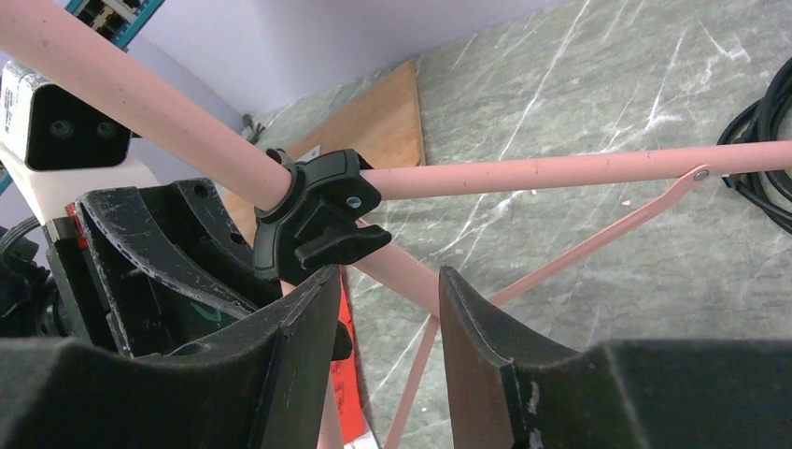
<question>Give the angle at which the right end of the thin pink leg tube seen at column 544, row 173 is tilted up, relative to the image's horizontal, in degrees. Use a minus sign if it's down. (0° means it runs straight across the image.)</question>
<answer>5</answer>
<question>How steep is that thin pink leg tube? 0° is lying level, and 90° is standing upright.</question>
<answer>38 deg</answer>
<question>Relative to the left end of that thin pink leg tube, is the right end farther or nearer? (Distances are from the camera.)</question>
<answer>farther</answer>
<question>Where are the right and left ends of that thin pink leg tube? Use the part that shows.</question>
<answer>column 791, row 153 and column 364, row 188</answer>
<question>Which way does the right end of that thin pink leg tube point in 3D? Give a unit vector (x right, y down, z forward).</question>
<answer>(0.99, -0.09, 0.09)</answer>
